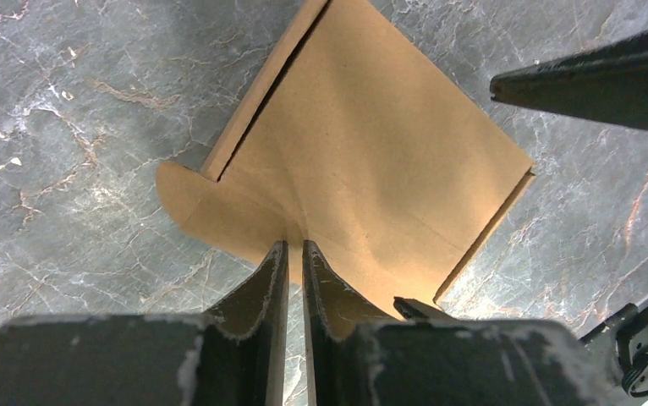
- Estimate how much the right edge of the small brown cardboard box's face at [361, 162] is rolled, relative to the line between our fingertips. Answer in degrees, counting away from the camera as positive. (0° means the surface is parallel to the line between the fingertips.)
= 13
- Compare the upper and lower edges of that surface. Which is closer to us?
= upper
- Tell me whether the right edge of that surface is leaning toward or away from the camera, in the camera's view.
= away
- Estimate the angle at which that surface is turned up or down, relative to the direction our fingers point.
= 32 degrees up
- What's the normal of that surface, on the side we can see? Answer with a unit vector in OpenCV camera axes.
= (0.30, 0.30, -0.91)
